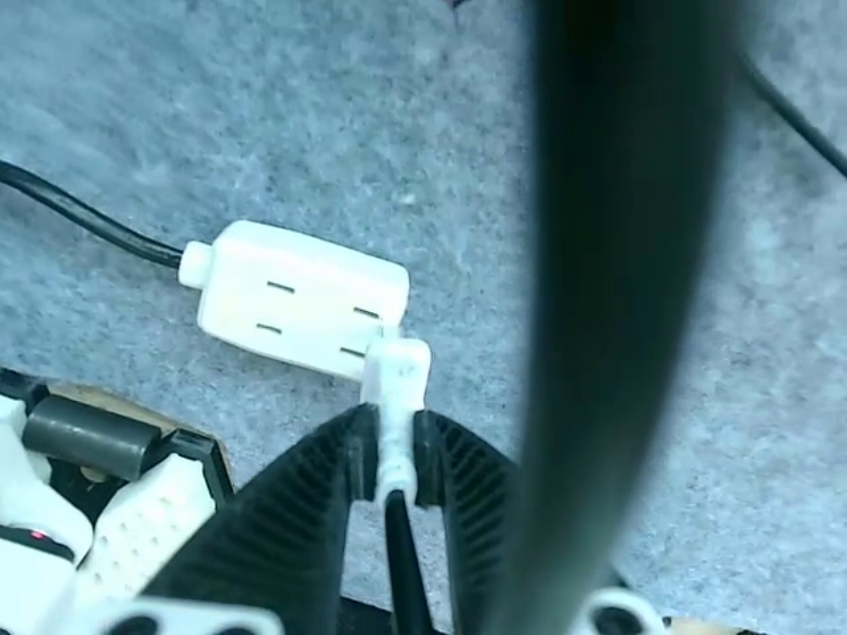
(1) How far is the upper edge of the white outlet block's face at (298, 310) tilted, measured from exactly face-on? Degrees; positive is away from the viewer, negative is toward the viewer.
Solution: -22
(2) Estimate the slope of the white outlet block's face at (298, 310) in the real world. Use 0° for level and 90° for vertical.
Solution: 4 degrees
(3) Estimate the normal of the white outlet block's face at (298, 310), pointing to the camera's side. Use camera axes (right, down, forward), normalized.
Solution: x=-0.04, y=0.38, z=-0.93
